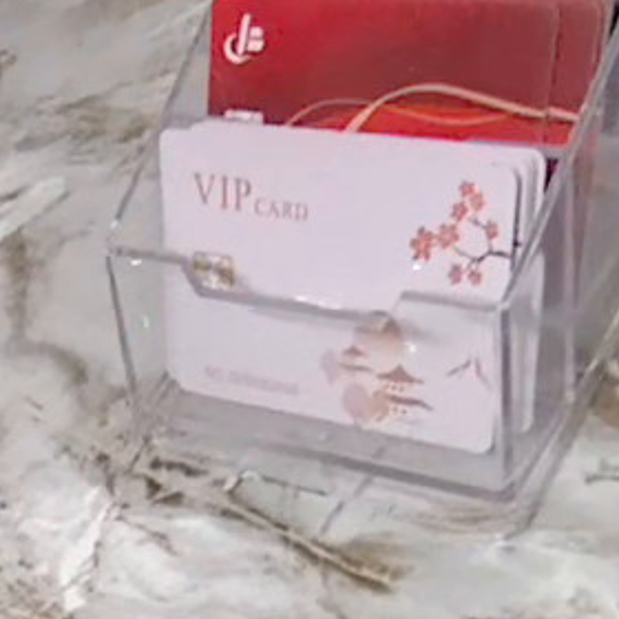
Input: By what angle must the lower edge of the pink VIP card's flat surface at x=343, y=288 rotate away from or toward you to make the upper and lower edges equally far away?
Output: Turn it toward me by 8 degrees
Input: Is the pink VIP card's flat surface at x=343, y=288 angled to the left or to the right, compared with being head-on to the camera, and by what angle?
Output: To the left by 32 degrees
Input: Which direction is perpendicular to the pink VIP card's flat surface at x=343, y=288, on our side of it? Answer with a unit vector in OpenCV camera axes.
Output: (-0.54, 0.13, -0.83)
